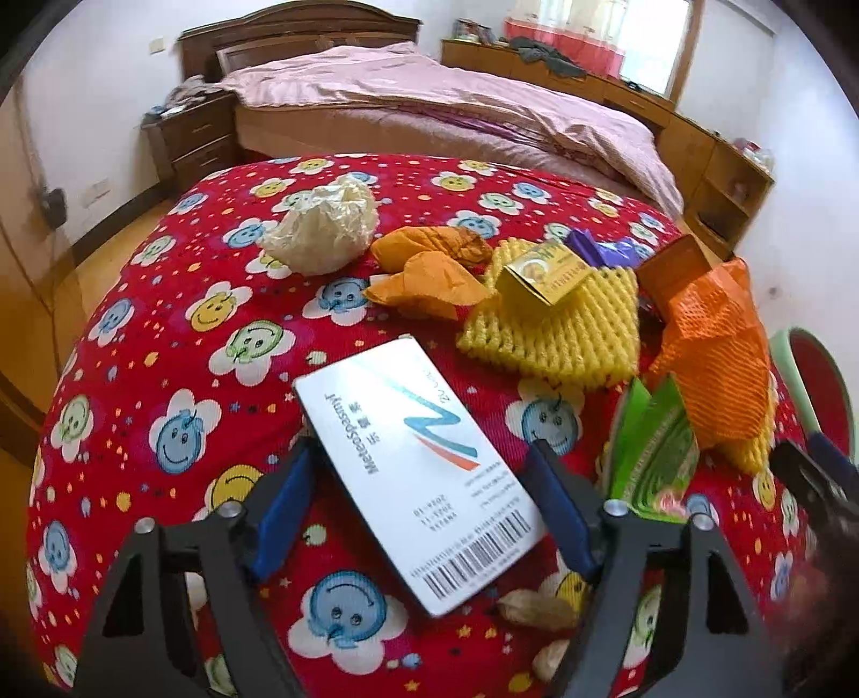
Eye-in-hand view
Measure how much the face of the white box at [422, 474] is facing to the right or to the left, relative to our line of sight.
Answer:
7° right
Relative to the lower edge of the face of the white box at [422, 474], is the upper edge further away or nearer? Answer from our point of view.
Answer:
further away
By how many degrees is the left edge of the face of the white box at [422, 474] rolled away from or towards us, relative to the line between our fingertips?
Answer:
6° towards
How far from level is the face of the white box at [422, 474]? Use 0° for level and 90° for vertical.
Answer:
3°
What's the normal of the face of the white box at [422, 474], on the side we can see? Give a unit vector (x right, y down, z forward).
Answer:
(0.13, -0.58, -0.80)
